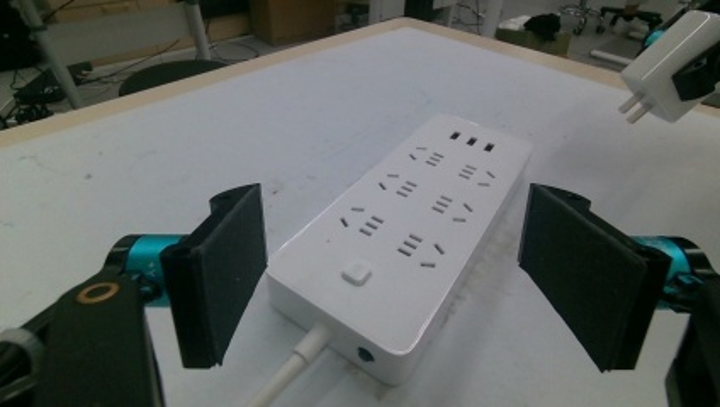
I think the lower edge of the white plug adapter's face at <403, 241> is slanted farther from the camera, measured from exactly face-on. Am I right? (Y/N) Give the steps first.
Normal (right, down, forward): x=0.04, y=-0.75, z=-0.66
Result: N
